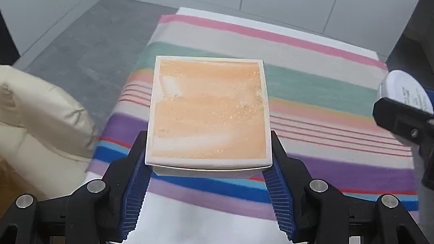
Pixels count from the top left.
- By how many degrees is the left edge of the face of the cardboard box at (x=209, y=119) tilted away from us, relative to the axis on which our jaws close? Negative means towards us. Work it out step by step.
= Normal (right, down, forward): [0.08, -0.29, -0.95]
Line between the fingertips: [1.00, 0.00, 0.06]
Result: -1
